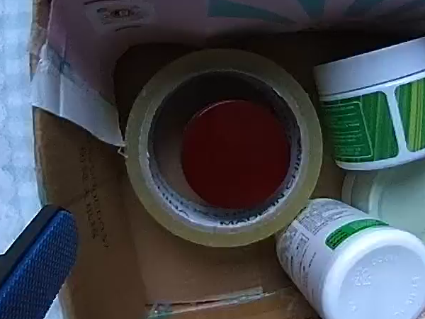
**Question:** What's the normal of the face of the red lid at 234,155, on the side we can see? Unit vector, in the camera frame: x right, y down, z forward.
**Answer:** [0.08, 0.13, -0.99]

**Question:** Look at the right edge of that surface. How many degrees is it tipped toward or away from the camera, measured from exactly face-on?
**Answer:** 8° away from the camera

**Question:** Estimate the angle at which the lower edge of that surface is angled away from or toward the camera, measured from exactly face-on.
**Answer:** 7° away from the camera

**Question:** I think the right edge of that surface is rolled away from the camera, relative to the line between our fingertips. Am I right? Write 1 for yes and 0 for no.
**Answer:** 1

